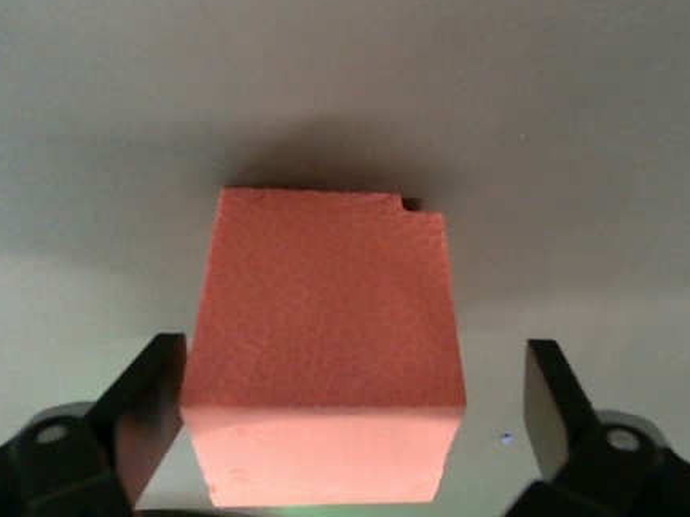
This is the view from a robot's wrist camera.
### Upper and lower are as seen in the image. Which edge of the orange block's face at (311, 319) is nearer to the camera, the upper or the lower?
the lower edge

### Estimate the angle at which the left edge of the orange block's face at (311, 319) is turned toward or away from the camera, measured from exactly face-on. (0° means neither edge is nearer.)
0 deg

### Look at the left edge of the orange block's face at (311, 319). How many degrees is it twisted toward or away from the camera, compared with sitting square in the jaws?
7 deg toward the camera

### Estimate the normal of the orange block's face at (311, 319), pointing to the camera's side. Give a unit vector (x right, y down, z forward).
x=0.04, y=-0.56, z=-0.83

